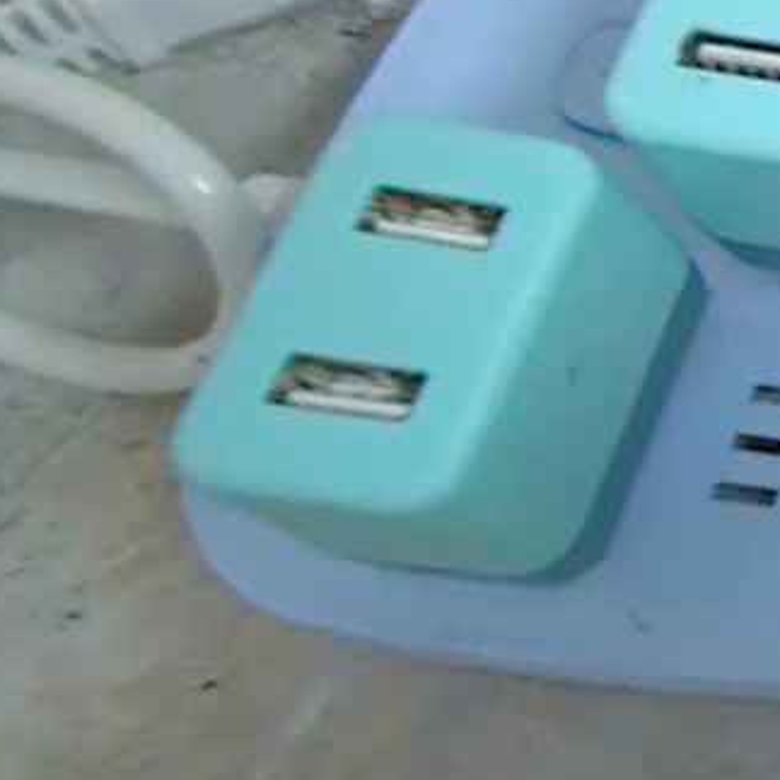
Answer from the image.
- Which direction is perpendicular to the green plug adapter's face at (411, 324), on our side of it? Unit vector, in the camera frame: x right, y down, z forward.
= [-0.35, -0.27, -0.90]
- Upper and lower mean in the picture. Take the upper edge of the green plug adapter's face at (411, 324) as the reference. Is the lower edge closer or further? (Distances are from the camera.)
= closer
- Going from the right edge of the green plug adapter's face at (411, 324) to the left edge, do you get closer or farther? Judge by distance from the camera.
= farther
